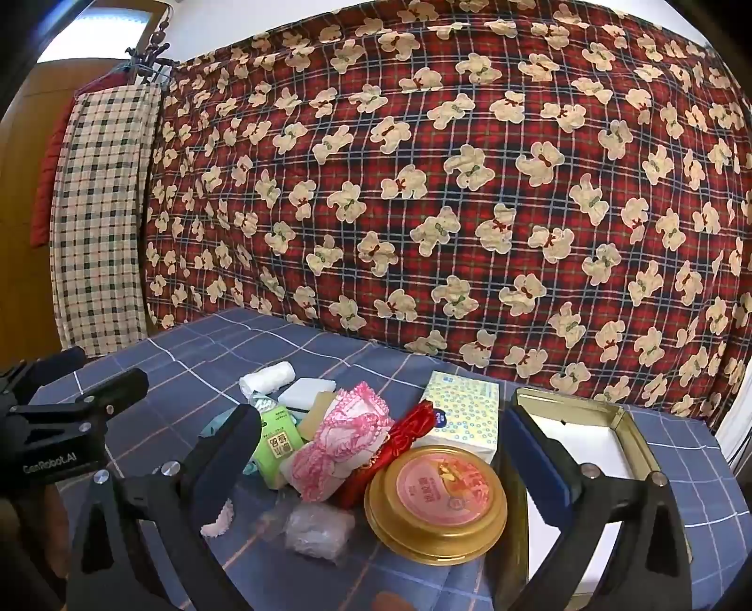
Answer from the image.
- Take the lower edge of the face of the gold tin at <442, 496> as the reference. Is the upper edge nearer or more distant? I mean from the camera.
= more distant
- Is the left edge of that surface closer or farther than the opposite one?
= closer
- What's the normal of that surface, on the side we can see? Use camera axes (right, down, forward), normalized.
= x=0.08, y=-0.95, z=-0.29
